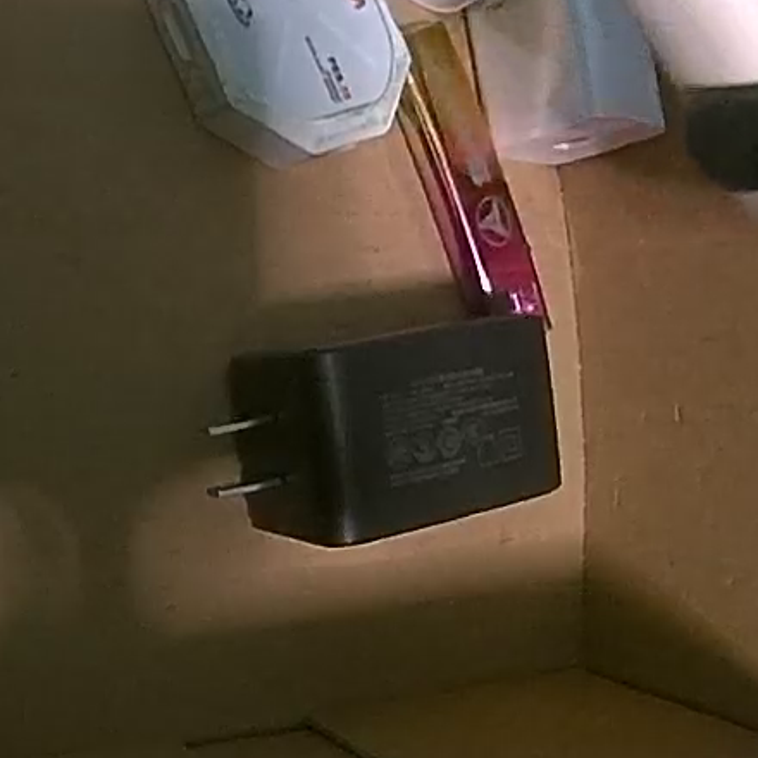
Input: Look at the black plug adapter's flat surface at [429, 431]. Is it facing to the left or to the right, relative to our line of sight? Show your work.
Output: Normal (right, down, forward): (0.54, -0.03, -0.84)
Result: right
